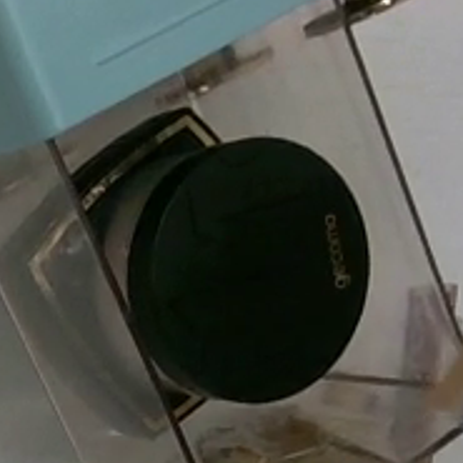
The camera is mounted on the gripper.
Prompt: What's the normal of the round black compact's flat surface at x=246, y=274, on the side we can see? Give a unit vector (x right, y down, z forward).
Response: [0.61, -0.04, -0.79]

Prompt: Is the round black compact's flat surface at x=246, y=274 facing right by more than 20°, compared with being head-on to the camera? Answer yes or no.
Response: Yes

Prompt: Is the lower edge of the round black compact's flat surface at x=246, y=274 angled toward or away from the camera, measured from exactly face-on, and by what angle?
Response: 0°

